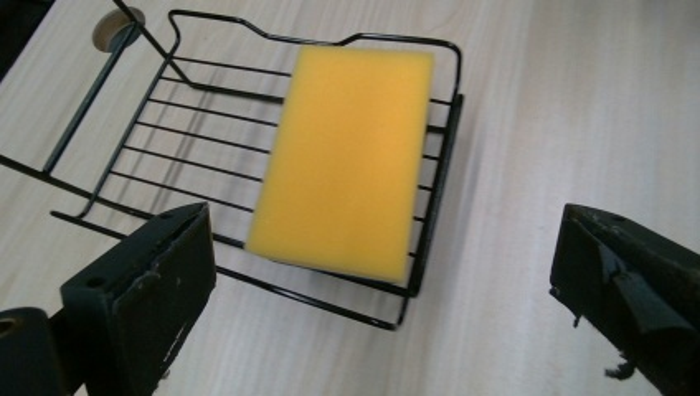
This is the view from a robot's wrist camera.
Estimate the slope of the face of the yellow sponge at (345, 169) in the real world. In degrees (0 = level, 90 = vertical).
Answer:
2 degrees
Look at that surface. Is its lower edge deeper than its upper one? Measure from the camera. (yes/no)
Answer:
No
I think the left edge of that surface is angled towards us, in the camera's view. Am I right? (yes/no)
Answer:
No
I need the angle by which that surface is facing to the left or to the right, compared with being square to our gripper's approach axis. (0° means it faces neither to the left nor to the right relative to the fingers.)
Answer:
9 degrees left
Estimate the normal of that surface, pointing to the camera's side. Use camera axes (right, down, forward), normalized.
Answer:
[-0.13, -0.31, -0.94]
